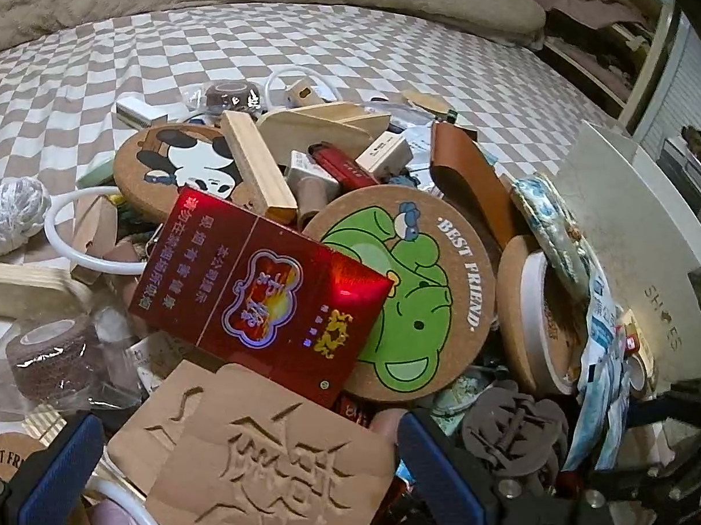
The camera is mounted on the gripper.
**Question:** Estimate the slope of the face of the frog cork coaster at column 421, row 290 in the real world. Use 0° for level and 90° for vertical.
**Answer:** 32 deg

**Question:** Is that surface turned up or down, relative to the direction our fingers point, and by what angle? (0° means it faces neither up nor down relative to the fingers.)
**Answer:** up by 15 deg

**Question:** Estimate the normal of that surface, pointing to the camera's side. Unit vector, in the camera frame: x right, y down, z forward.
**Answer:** [0.06, -0.14, -0.99]

